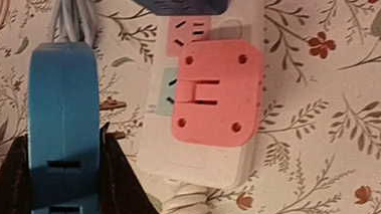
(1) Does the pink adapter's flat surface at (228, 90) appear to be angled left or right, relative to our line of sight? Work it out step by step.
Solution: Normal (right, down, forward): x=-0.42, y=-0.06, z=-0.90
Result: left
